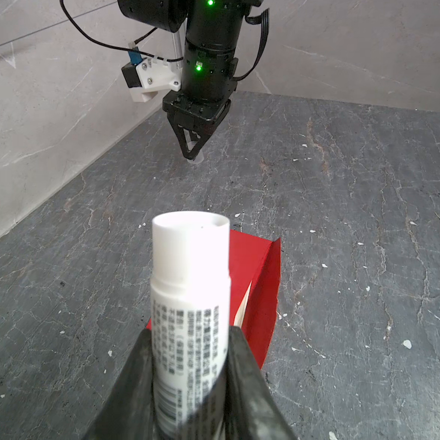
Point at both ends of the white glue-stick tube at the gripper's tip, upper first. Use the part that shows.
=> (194, 211) and (186, 439)
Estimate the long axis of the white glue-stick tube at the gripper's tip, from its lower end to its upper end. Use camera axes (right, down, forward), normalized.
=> (0.05, -0.99, -0.14)
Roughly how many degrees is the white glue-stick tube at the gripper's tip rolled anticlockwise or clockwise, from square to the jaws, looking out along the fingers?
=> Clockwise by 2°.
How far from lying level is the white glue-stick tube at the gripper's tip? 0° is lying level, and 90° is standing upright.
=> 49°.
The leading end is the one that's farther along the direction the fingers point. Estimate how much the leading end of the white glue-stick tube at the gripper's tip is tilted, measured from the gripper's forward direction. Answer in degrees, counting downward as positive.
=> -69
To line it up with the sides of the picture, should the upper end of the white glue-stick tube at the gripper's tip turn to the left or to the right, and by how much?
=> Turn it left by 2°.
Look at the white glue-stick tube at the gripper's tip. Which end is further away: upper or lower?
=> Lower.
